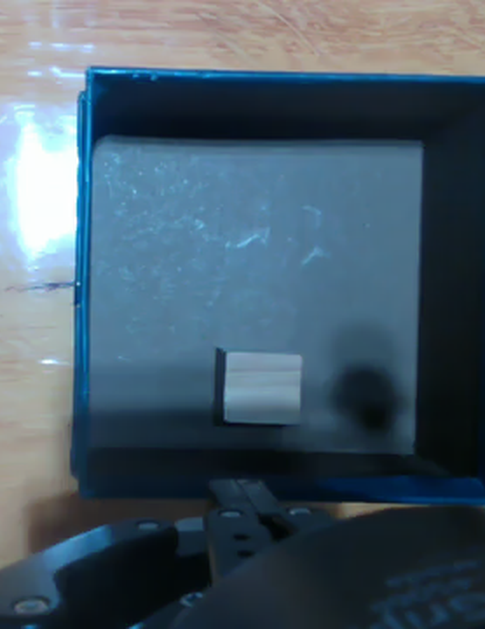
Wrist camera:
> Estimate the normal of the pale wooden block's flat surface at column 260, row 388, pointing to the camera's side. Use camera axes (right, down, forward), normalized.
(0.22, 0.03, -0.97)
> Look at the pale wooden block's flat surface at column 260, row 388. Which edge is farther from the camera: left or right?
the right edge
